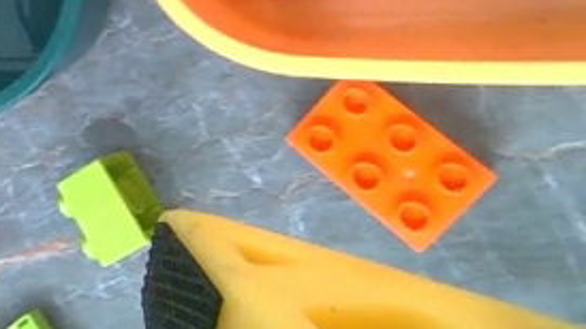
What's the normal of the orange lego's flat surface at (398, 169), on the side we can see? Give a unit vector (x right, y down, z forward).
[-0.16, 0.11, -0.98]
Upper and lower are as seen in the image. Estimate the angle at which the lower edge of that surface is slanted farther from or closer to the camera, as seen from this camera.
7° farther
